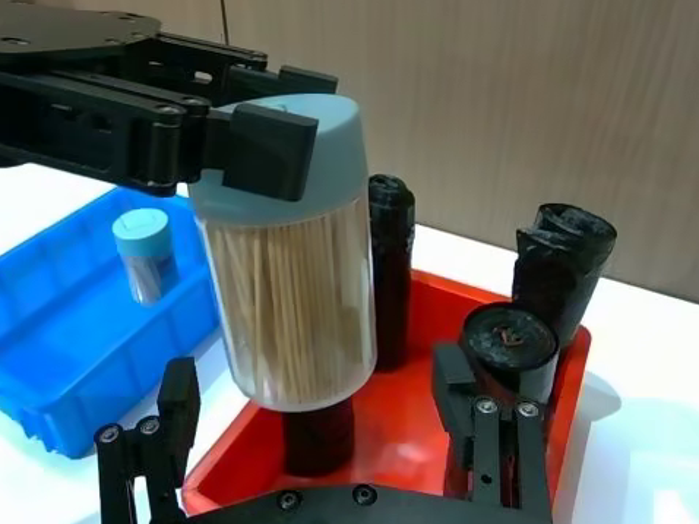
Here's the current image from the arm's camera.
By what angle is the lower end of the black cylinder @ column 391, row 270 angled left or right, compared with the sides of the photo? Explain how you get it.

Ends: lower column 391, row 371; upper column 392, row 174
Result: 0°

